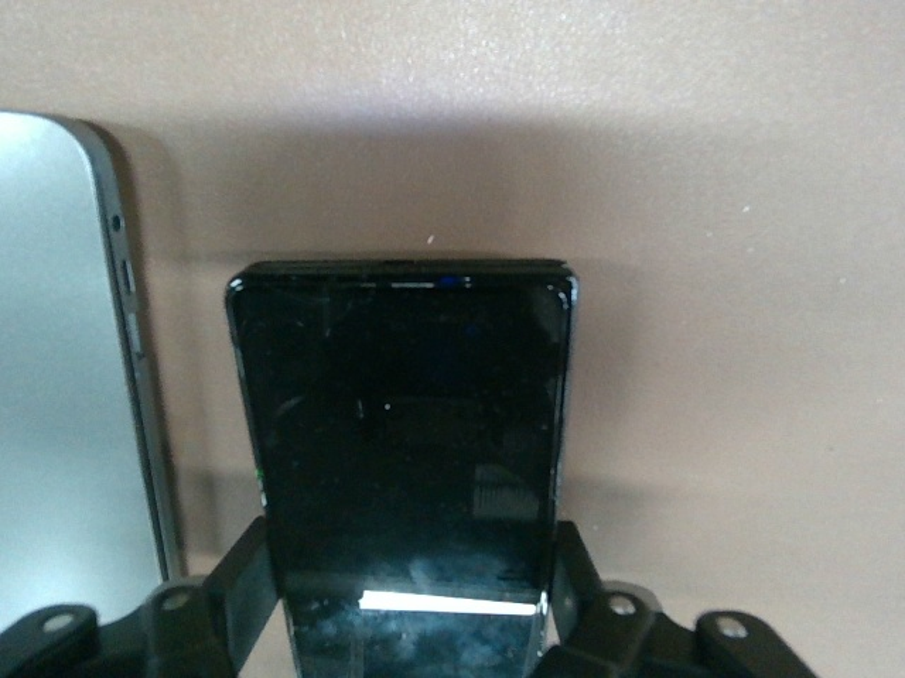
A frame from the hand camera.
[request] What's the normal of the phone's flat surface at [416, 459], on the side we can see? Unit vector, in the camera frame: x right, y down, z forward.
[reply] x=-0.07, y=0.38, z=-0.92
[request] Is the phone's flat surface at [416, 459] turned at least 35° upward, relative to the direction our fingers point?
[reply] nope
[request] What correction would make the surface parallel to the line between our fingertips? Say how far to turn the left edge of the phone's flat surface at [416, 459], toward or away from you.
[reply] turn it toward me by 4°
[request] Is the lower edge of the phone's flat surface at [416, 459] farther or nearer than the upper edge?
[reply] farther
